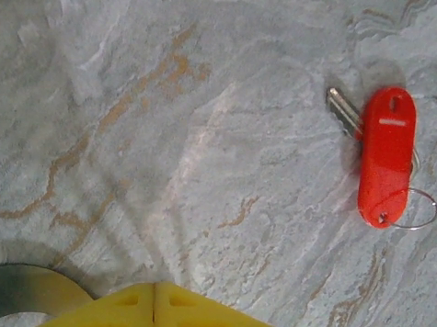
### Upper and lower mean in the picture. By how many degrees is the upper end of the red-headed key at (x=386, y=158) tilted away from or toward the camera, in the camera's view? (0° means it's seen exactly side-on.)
2° toward.

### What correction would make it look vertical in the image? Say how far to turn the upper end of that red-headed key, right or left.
Turn it 5° left.

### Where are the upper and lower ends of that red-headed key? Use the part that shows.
(x=391, y=87) and (x=380, y=227)

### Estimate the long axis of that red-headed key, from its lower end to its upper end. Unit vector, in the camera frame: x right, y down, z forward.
(0.04, -1.00, -0.06)

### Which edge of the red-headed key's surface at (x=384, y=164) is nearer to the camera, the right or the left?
Left.

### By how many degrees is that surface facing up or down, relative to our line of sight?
7° down.

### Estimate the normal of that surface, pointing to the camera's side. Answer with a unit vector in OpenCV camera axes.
(0.47, 0.08, -0.88)

